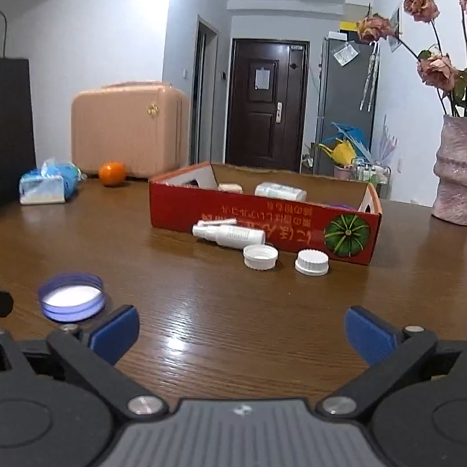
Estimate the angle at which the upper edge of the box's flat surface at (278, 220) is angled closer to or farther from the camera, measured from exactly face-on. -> Closer by 18°.
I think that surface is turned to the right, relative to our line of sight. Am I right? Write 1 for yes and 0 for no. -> 0
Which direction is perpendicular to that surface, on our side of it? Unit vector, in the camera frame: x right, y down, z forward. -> (-0.33, 0.35, -0.88)
